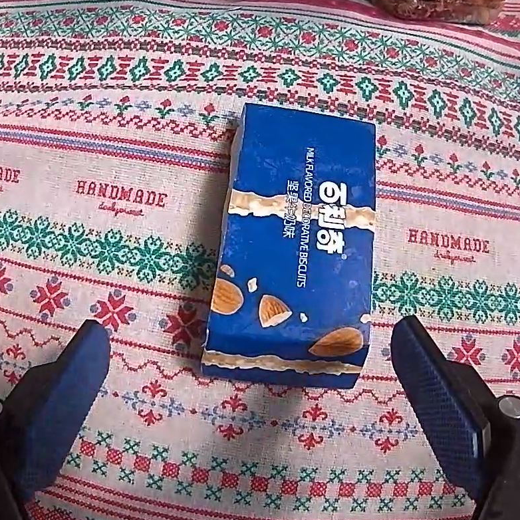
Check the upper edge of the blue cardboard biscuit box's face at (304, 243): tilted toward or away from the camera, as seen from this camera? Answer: Away from the camera
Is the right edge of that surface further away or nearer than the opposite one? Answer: Further away
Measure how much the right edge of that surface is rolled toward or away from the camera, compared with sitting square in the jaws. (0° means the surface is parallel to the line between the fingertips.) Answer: Away from the camera by 3°
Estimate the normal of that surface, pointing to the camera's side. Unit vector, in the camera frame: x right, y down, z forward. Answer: (0.08, -0.25, -0.96)
